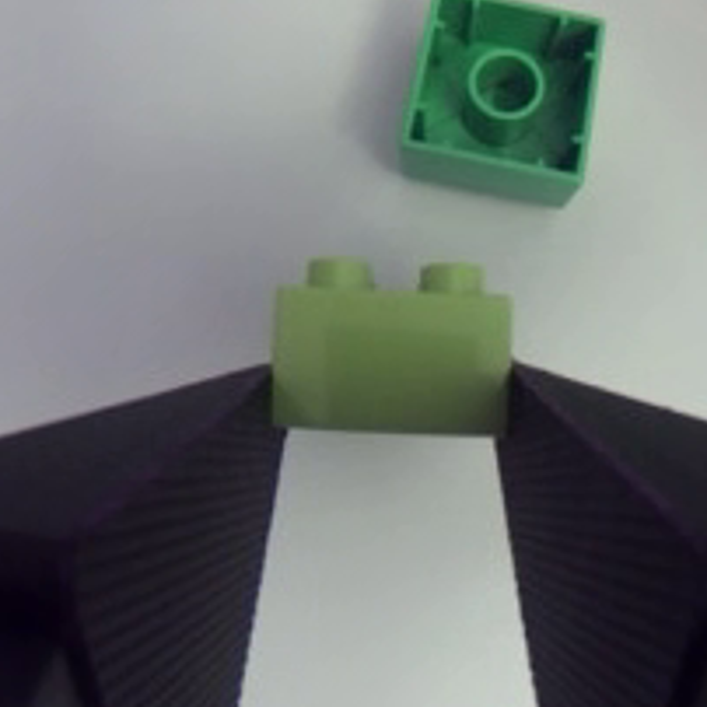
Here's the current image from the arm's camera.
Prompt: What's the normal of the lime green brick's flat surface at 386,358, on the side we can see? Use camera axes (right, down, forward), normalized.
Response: (-0.06, 0.08, -1.00)

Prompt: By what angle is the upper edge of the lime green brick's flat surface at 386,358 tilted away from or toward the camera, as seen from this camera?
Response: 5 deg toward

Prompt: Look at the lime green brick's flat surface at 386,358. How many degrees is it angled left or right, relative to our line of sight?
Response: 1 deg left

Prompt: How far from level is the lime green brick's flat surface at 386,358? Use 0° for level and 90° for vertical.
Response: 8 deg

